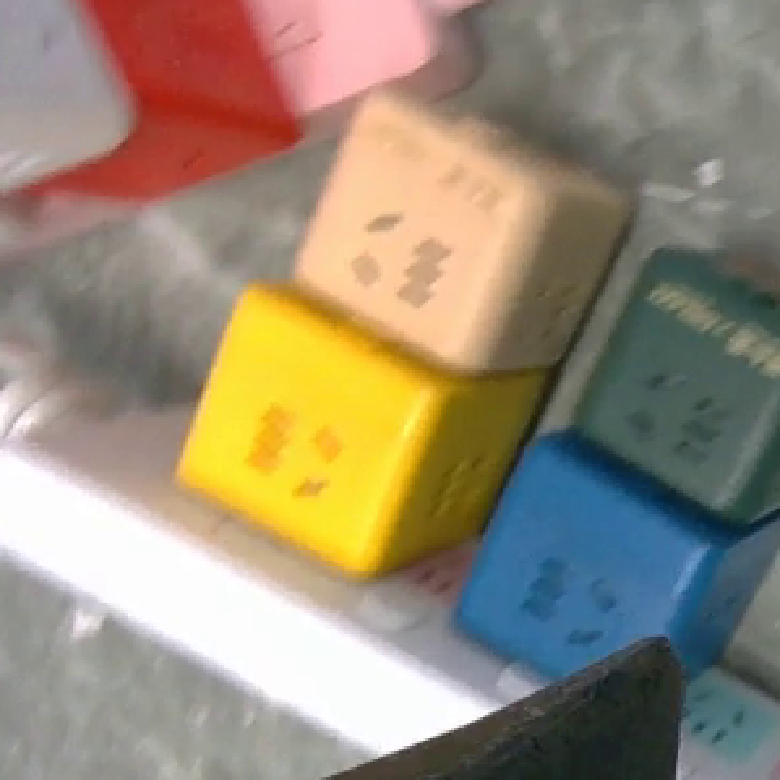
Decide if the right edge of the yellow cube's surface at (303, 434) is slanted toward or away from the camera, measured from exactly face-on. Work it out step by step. Normal (right, down, forward): (-0.57, 0.08, -0.82)
Result: toward the camera
